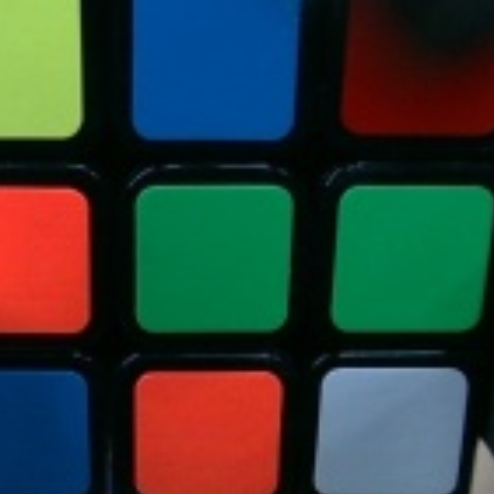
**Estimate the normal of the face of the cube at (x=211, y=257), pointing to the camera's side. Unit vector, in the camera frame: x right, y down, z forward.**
(0.08, 0.31, -0.95)

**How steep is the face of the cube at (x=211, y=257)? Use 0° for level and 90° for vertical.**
61°

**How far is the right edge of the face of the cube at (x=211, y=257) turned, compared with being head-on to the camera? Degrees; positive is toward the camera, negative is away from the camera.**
-2

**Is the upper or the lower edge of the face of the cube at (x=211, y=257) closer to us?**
Upper

